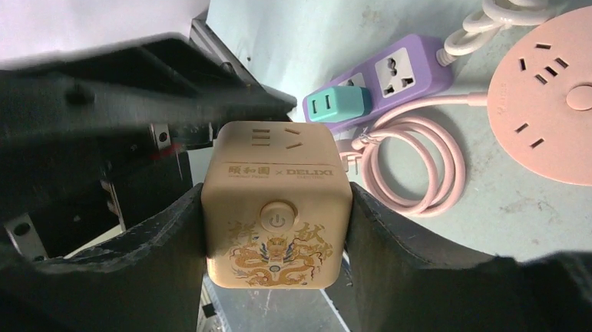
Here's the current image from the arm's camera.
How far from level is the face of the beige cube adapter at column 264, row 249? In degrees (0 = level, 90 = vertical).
58°
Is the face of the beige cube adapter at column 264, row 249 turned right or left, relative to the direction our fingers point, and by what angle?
2° right
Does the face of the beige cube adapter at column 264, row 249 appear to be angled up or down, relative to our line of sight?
down
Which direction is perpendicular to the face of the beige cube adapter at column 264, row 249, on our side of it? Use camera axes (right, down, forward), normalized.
x=0.06, y=0.44, z=-0.89
